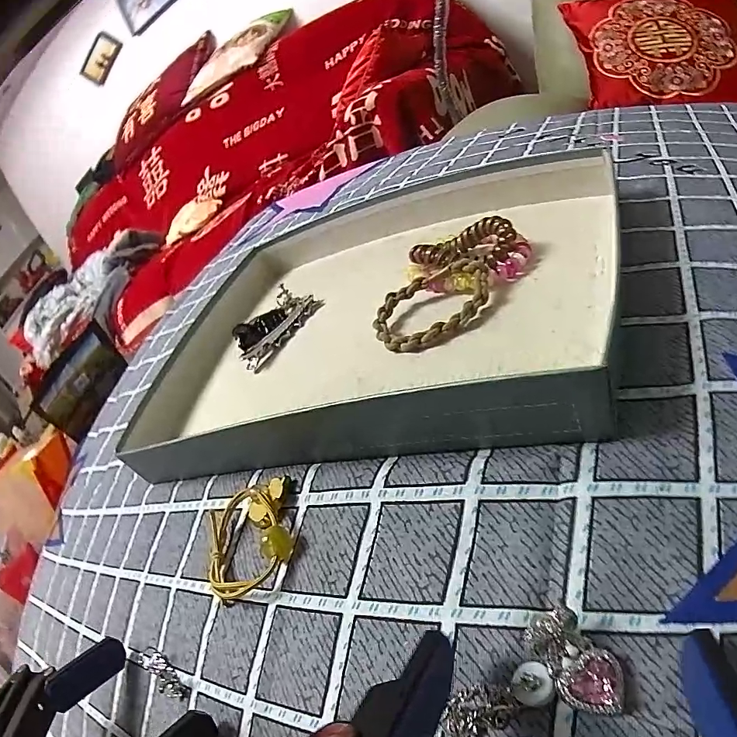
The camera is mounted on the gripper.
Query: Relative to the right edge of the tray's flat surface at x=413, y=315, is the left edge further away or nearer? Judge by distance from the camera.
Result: further away
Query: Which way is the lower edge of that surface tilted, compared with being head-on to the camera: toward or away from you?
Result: toward me
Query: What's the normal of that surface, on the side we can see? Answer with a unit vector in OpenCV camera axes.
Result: (-0.47, -0.69, -0.55)
